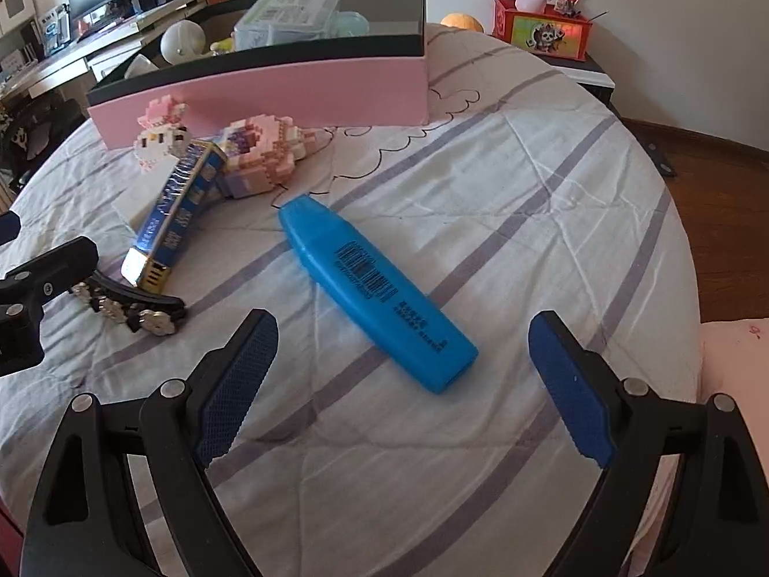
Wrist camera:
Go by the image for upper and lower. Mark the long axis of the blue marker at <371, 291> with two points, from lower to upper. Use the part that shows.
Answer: <458, 376> and <288, 201>
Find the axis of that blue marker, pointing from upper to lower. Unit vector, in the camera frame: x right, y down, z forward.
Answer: x=0.64, y=0.64, z=-0.43
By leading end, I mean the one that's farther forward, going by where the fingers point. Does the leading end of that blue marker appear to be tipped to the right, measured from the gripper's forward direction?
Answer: No
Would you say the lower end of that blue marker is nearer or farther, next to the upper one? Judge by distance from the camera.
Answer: Nearer
